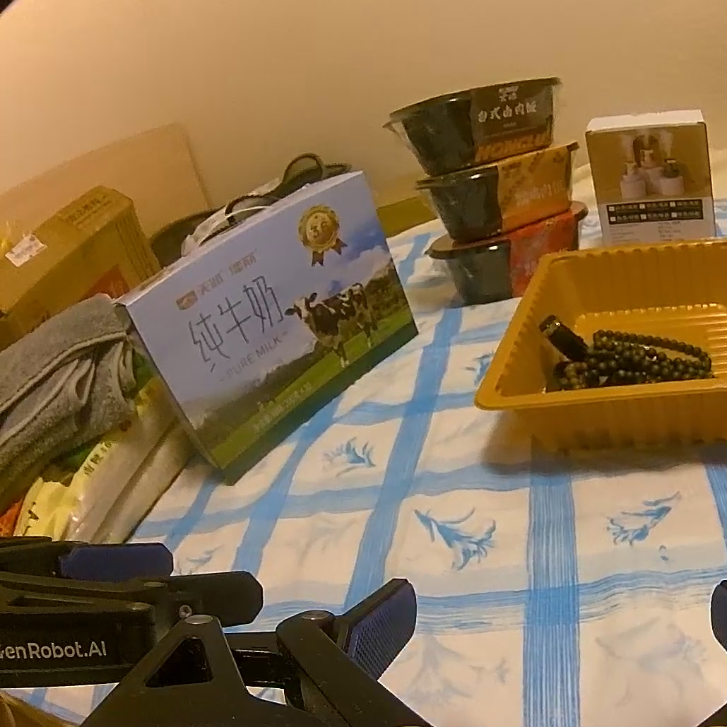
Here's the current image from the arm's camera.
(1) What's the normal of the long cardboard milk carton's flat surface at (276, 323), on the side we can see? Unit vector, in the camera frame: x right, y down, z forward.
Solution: (0.54, 0.12, -0.83)
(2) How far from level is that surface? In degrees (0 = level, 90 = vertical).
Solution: 89 degrees.
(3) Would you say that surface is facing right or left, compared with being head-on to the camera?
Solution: Right.
